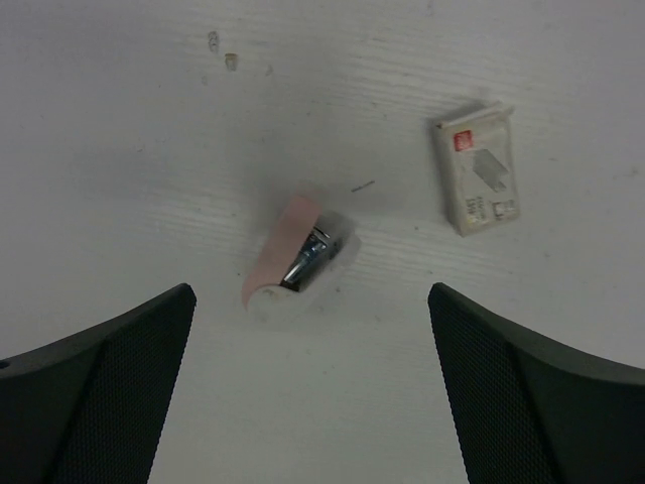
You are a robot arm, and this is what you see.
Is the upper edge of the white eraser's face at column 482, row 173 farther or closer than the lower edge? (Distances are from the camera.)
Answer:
Closer
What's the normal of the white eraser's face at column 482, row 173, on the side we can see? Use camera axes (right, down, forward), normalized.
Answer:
(0.02, 0.36, -0.93)
